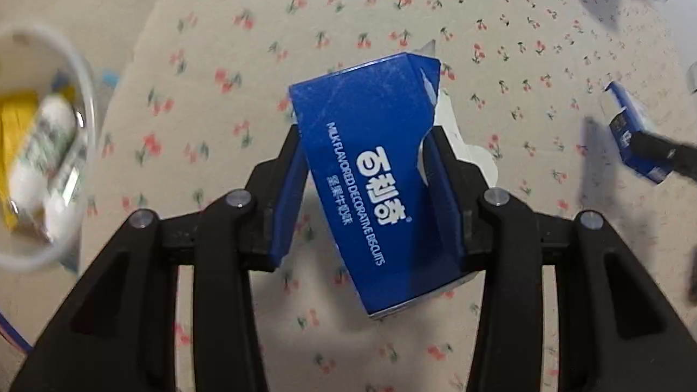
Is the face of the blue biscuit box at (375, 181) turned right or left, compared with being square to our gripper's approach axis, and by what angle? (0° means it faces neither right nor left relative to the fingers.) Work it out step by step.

Normal (right, down, forward): (0.09, 0.06, -0.99)
Fingers: (0.04, -0.64, 0.76)
Result: right by 9 degrees

